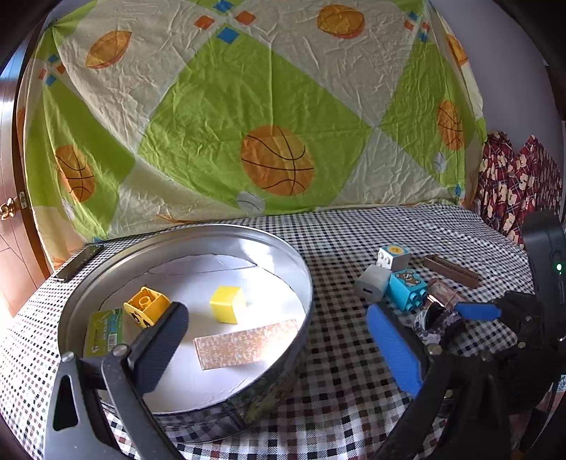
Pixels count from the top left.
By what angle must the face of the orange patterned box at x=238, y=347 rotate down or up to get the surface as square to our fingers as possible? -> turn it down by 36 degrees
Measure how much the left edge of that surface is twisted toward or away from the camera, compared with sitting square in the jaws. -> toward by 3 degrees
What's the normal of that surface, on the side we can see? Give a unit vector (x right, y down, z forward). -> x=0.10, y=-0.41, z=-0.91
